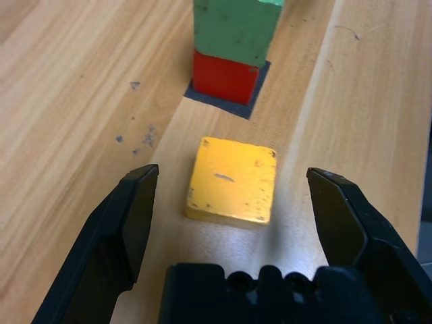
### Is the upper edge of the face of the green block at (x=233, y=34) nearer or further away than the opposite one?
nearer

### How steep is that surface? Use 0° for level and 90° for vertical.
90 deg

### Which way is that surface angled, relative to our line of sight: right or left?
left

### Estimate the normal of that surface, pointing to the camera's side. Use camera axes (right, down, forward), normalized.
(-0.23, 0.90, -0.36)

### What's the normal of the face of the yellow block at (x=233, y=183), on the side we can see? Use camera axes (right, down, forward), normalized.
(0.05, -0.36, -0.93)

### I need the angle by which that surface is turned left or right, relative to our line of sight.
6 deg right

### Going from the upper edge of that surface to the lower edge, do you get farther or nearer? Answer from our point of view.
nearer

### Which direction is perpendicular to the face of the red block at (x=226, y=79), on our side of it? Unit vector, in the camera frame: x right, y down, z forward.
(-0.24, 0.90, -0.38)

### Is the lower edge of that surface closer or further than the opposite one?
further

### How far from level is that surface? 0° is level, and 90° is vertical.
89 deg

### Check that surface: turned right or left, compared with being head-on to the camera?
left

